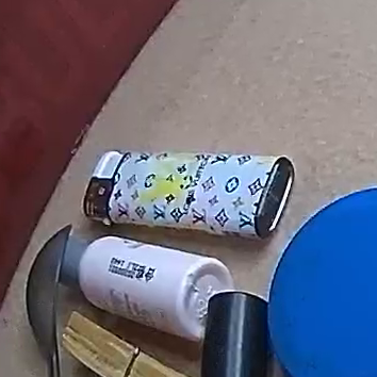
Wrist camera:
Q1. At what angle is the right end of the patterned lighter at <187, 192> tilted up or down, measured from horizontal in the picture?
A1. 4 degrees down

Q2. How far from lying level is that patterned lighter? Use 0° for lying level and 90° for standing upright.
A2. 0 degrees

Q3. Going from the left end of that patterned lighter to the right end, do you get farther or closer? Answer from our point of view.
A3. Closer

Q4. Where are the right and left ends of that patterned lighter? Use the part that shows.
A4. <290, 201> and <85, 184>

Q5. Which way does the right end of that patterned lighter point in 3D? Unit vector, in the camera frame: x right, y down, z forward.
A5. [0.70, 0.06, -0.71]

